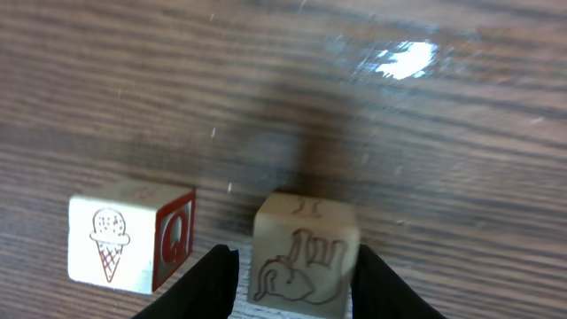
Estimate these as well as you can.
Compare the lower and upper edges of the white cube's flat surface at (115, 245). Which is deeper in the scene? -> lower
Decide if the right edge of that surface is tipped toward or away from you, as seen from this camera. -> toward
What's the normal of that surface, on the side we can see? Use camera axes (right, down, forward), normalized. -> (-0.12, 0.10, -0.99)
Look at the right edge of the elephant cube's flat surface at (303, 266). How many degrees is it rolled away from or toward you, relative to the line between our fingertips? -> 8 deg toward
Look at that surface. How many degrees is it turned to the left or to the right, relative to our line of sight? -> 4 deg left
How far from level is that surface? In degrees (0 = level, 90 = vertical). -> 5 deg
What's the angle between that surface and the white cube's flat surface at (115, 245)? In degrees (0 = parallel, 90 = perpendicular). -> 5 deg
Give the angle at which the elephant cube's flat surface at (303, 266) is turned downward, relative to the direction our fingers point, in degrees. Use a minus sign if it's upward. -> -25
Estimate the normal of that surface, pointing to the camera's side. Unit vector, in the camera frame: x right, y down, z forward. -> (-0.14, 0.02, -0.99)
